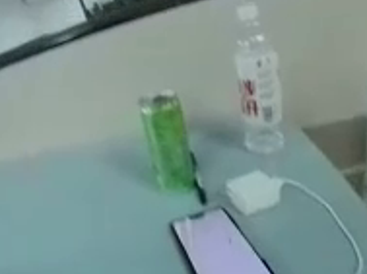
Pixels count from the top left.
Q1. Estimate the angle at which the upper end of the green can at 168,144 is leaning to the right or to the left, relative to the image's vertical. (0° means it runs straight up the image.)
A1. Left by 14 deg

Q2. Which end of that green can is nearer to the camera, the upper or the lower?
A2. Upper

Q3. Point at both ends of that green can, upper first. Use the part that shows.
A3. 156,95 and 180,193

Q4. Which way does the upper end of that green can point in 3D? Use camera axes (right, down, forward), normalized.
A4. (-0.20, -0.88, -0.43)

